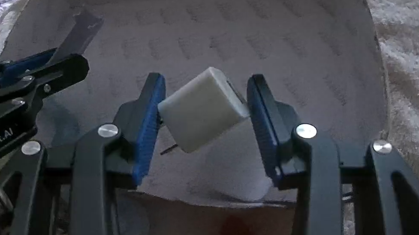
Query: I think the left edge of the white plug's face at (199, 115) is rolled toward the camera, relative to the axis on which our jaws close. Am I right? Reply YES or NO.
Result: NO
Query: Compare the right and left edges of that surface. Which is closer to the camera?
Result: Right
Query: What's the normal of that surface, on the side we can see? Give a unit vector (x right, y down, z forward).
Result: x=-0.20, y=0.14, z=-0.97
